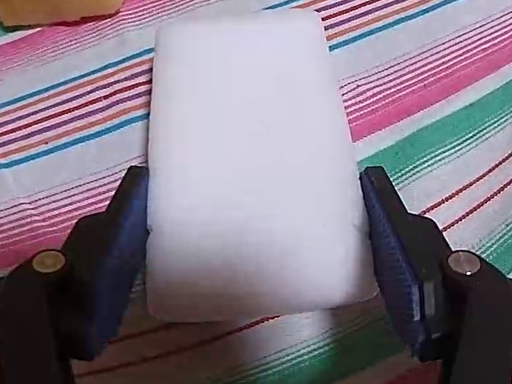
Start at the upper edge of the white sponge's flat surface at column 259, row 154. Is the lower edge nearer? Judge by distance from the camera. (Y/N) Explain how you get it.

Normal (right, down, forward): [-0.03, -0.37, -0.93]
Result: Y

